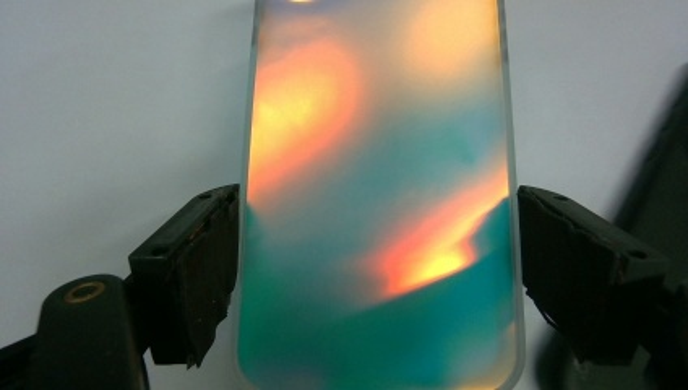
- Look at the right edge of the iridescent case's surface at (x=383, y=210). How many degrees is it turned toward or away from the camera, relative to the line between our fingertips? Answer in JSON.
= {"direction": "none", "degrees": 0}
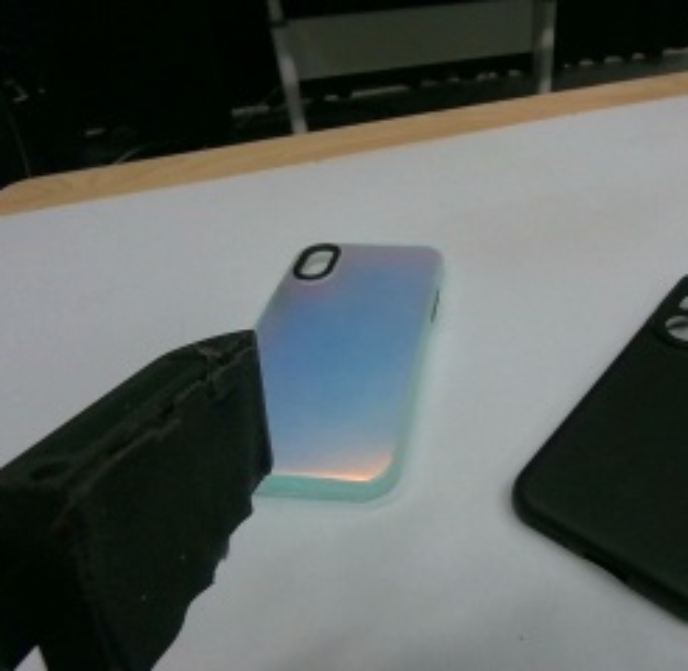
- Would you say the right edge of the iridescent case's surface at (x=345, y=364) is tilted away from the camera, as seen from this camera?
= No
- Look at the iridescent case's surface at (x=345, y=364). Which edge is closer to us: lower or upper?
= The lower edge
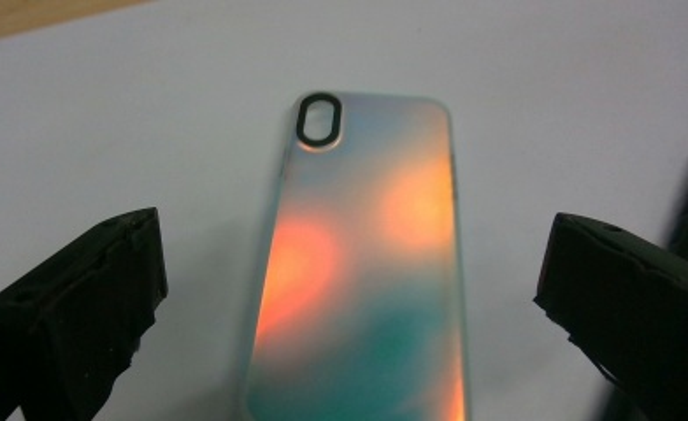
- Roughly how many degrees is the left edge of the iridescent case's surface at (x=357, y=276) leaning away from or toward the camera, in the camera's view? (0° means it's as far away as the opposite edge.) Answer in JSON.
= {"direction": "toward", "degrees": 6}
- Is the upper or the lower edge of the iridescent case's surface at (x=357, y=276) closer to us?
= The lower edge
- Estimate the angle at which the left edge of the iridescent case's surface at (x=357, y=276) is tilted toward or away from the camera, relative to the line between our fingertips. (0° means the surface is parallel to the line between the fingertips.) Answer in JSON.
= {"direction": "none", "degrees": 0}
